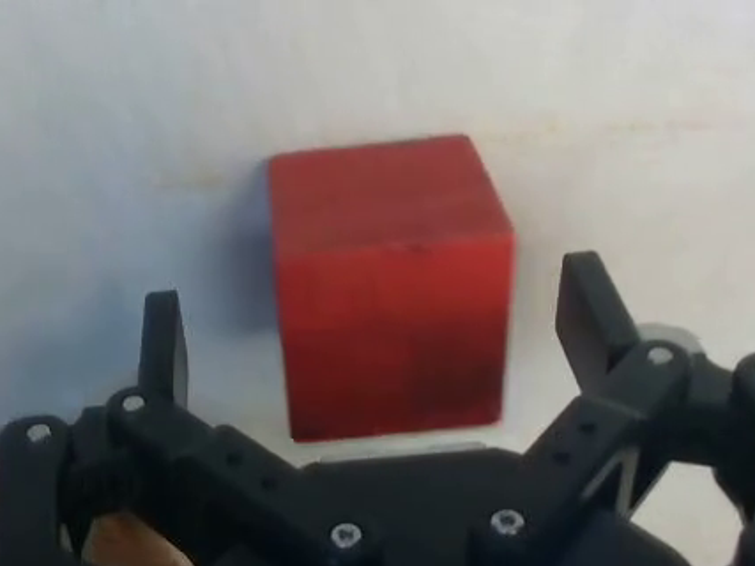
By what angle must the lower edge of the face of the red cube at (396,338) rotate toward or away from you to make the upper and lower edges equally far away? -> turn it 35° toward me
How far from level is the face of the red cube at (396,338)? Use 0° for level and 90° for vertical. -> 3°
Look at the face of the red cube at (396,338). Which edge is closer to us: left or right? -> the left edge
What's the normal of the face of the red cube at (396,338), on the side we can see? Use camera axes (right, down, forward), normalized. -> [0.14, 0.52, -0.84]
